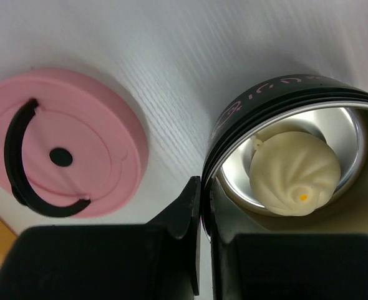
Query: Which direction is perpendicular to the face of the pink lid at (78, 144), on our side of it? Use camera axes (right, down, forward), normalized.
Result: (-0.09, 0.52, -0.85)
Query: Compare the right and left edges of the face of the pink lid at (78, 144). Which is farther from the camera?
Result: left
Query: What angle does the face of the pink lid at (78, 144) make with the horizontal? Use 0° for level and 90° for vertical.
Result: 1°
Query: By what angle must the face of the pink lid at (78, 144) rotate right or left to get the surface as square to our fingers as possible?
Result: turn it 1° right
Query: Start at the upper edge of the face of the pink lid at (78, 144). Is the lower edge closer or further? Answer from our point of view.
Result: further
